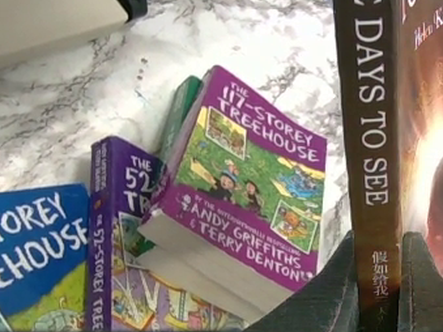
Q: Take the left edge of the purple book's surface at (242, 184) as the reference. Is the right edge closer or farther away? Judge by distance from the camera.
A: Farther away
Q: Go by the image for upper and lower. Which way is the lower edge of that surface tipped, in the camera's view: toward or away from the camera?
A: Toward
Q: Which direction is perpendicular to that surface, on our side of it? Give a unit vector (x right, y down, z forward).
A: x=0.61, y=-0.54, z=-0.58
